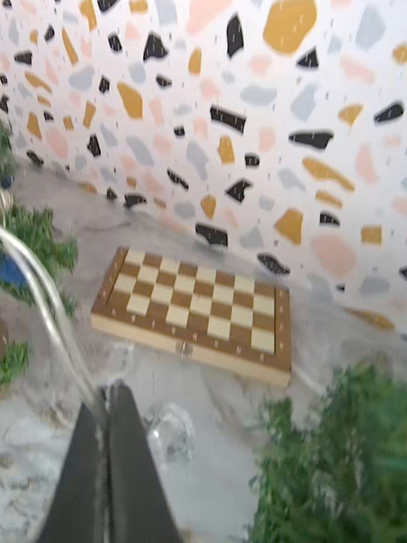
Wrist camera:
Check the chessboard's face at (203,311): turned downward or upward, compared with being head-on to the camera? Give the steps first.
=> Normal (right, down, forward): (0.14, -0.69, -0.71)
Result: Up.
